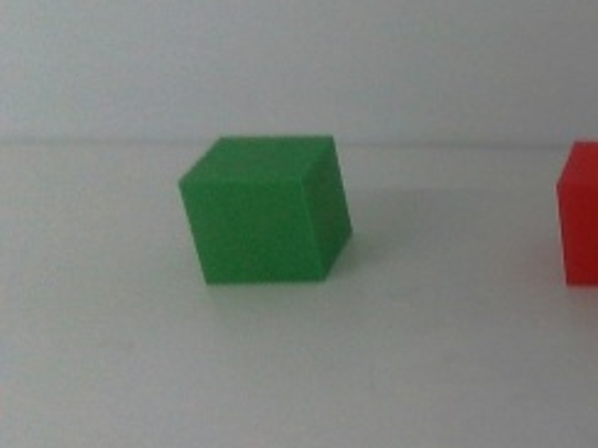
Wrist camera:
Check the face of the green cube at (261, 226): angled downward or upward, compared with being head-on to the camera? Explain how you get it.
Normal (right, down, forward): (-0.31, 0.21, -0.93)
Result: Downward.
